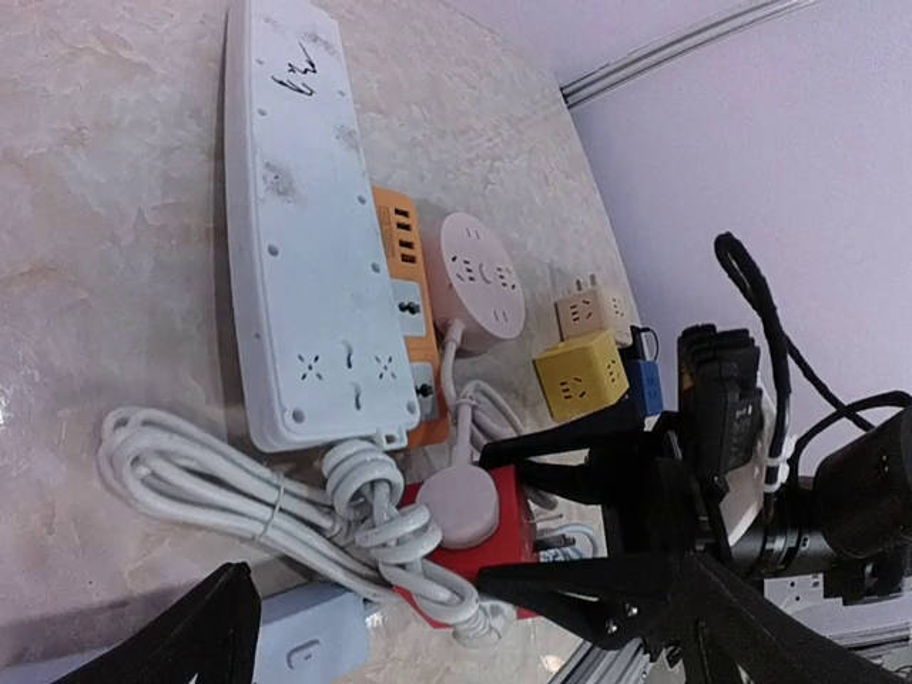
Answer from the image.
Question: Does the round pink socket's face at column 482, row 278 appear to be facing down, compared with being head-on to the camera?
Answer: no

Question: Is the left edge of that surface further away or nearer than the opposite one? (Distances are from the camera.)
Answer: nearer

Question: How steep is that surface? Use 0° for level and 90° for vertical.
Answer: 6 degrees

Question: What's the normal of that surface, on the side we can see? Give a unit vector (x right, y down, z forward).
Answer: (0.76, -0.34, -0.56)

